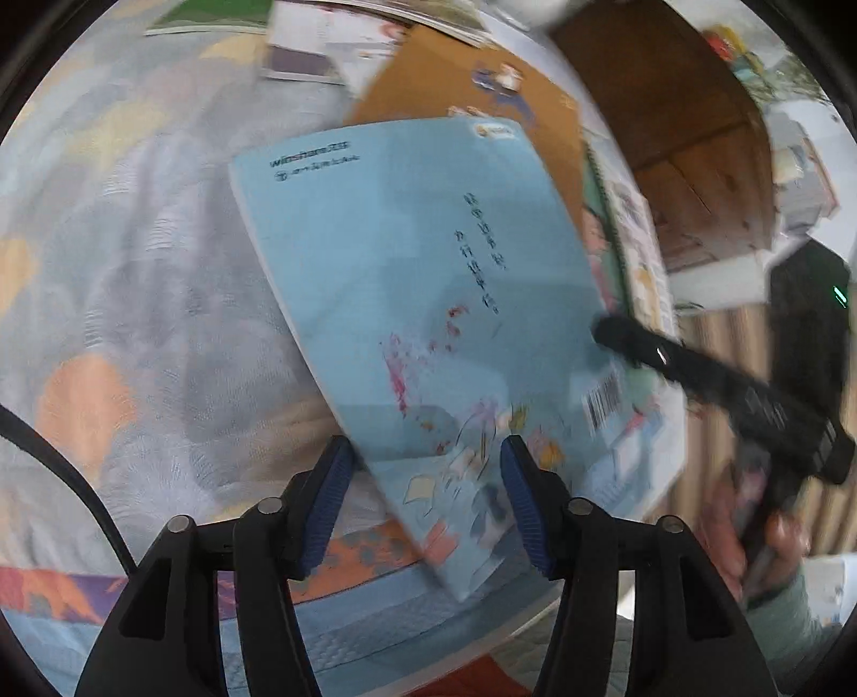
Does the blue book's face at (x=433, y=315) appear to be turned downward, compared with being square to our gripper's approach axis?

Nope.

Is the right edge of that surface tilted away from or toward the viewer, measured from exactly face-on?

Away.

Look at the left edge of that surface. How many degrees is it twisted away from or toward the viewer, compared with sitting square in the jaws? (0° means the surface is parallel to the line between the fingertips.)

Toward by 27°.

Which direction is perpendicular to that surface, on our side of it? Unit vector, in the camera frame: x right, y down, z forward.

x=0.48, y=-0.05, z=-0.88

